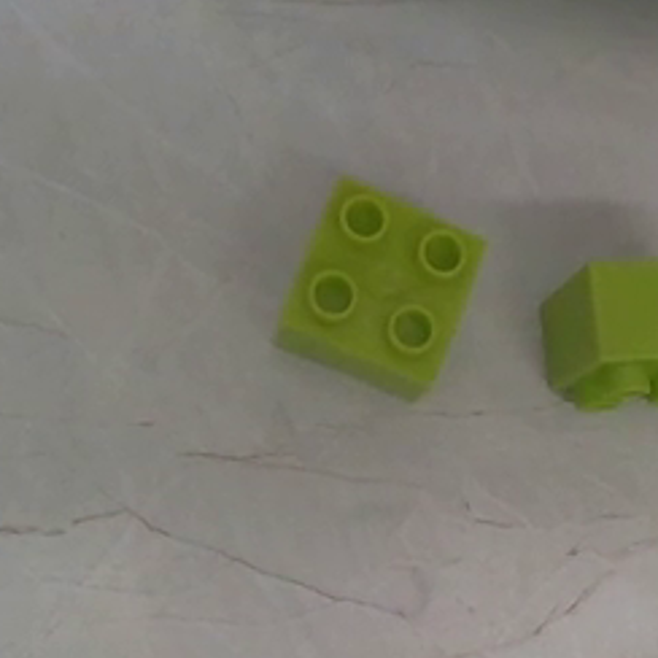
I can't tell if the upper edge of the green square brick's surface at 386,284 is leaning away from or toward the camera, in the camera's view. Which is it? Away from the camera.
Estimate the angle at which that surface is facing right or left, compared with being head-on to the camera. 10 degrees right.
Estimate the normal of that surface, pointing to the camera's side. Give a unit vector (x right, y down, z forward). (0.11, -0.24, -0.96)
